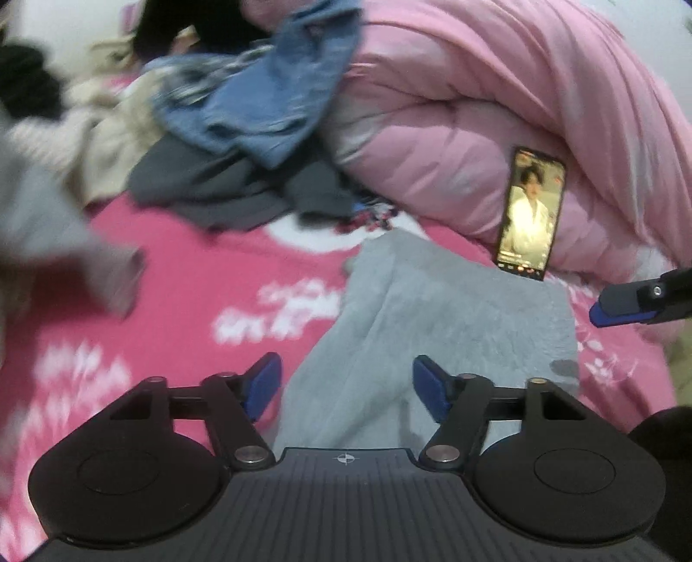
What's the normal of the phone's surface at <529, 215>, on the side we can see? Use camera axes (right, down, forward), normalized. [-0.09, 0.27, -0.96]
